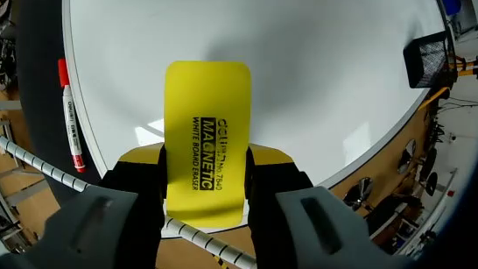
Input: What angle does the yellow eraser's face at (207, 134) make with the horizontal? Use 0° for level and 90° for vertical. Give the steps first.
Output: Normal (right, down, forward): (0.17, 0.17, -0.97)
Up: (0.12, 0.27, -0.96)
Result: 6 degrees.
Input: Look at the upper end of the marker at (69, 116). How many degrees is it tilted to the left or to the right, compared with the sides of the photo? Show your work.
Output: Ends: upper (64, 58); lower (82, 172)
Result: 9 degrees left.
